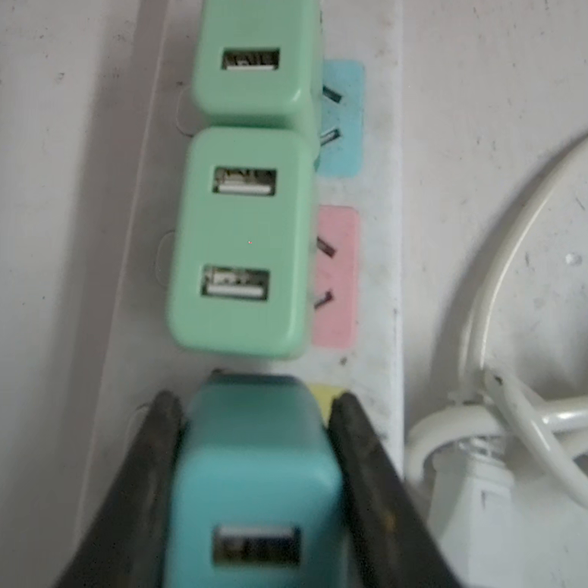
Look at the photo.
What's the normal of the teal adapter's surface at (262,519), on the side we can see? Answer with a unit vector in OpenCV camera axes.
[0.06, 0.21, -0.98]
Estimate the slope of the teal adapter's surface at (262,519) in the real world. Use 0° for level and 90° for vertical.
18°.
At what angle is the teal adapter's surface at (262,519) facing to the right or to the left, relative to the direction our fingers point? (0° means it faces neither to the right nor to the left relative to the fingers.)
2° left.
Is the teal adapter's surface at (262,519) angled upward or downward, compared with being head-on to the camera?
Down.
